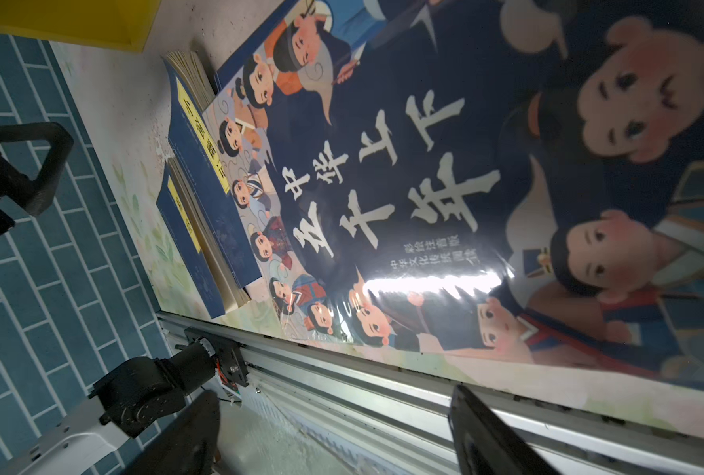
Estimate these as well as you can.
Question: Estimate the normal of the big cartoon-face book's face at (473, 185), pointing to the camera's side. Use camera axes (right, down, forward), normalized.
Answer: [-0.54, 0.29, -0.79]

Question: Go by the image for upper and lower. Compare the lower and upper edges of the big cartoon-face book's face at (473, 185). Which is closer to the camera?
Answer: the upper edge

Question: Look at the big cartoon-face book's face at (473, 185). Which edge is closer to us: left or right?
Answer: the right edge

